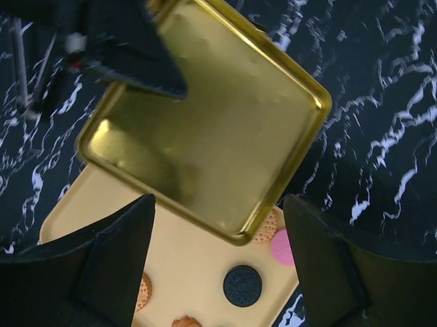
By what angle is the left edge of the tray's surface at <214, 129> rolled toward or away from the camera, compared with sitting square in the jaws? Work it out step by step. Normal (right, down, forward): [0.27, 0.02, -0.96]
Line between the fingertips: [1.00, -0.01, -0.01]
Result: Toward by 17°
